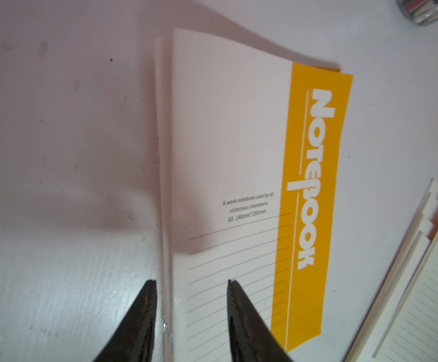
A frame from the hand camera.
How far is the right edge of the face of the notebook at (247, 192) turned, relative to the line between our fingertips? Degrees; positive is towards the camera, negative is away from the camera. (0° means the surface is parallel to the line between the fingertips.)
-21
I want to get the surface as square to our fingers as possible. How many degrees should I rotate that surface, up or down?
Turn it 17 degrees down.
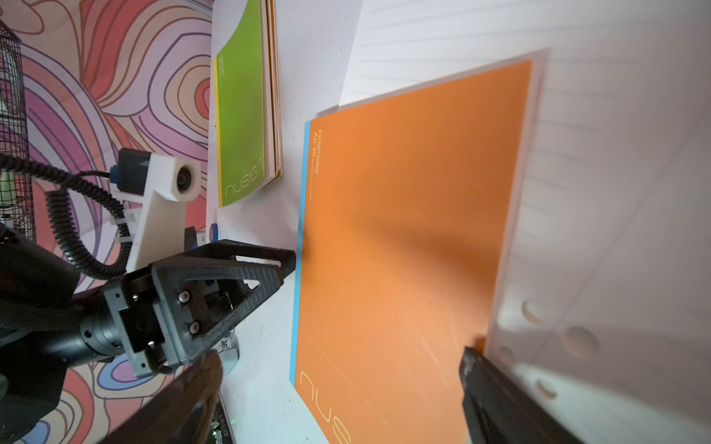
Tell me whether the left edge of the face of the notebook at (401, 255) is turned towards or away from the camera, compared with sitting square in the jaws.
Away from the camera.
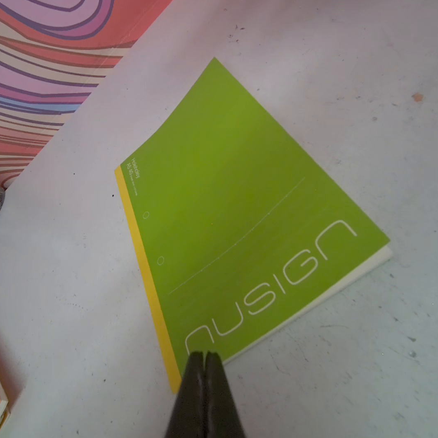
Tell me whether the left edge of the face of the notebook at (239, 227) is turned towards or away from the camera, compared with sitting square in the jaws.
Away from the camera.
